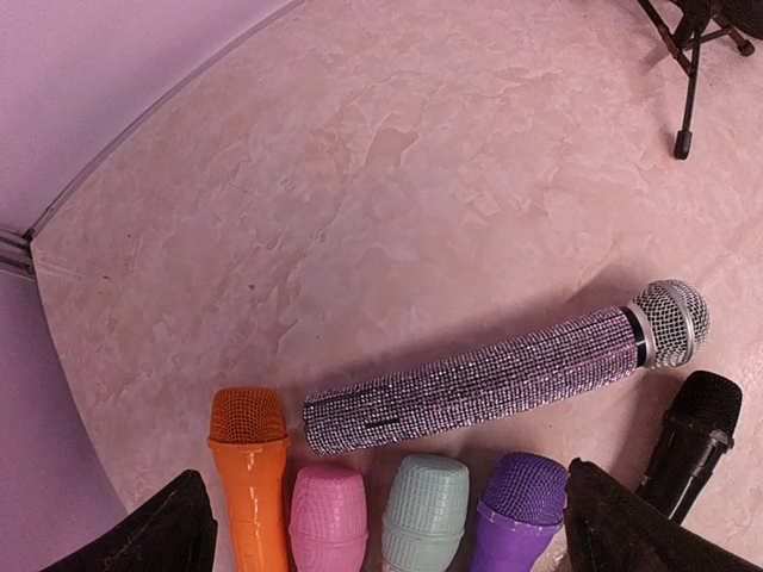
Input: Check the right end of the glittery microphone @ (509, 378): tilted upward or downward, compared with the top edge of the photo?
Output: Up
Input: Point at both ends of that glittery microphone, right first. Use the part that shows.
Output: (706, 306) and (305, 430)
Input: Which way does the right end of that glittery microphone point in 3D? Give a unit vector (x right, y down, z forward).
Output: x=0.95, y=-0.29, z=-0.13
